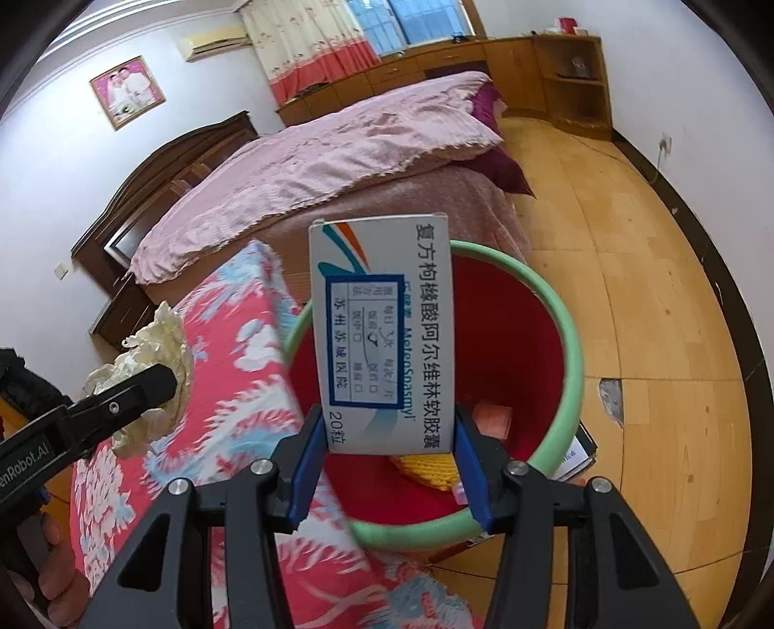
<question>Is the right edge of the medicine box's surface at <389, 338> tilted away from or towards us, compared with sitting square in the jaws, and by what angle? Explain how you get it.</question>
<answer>Normal (right, down, forward): x=-0.09, y=0.05, z=-0.99
Line between the fingertips: x=1.00, y=0.00, z=0.00
Result: 5 degrees towards</answer>
